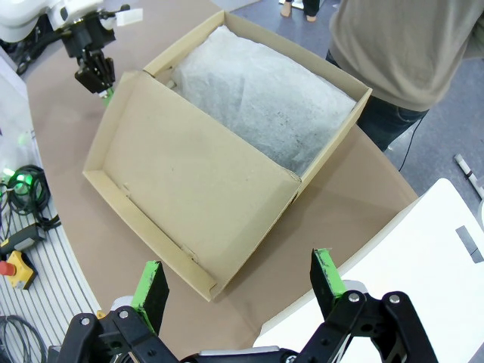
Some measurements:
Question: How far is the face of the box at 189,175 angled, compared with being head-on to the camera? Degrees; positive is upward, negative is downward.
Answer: -7

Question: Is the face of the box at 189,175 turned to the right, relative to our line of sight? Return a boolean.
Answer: False

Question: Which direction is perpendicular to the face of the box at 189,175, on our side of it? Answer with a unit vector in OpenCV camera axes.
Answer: x=-0.39, y=0.12, z=-0.91

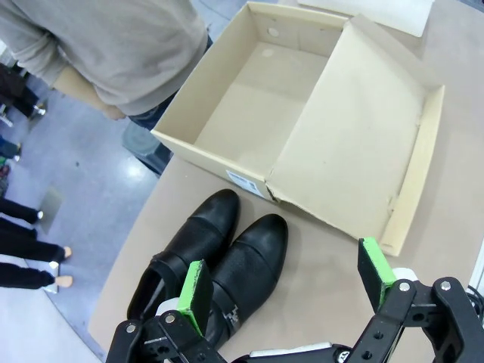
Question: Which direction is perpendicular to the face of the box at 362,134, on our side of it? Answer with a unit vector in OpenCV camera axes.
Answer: x=0.26, y=-0.03, z=-0.96

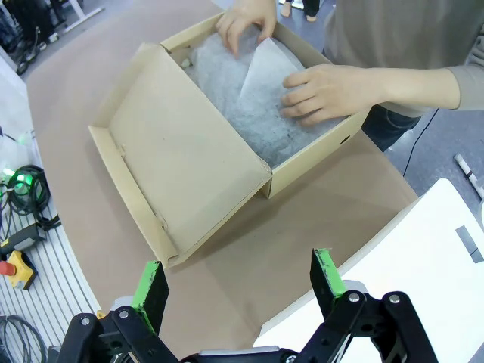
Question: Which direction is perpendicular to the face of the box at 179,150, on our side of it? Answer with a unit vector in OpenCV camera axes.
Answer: x=-0.51, y=0.05, z=-0.86

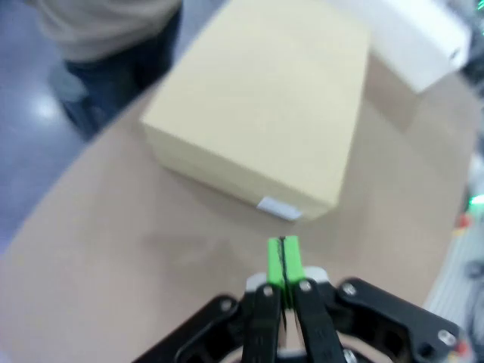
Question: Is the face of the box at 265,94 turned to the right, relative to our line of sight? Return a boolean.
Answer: True

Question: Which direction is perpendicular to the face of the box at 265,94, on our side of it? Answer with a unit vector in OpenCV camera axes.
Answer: x=0.22, y=-0.27, z=-0.94

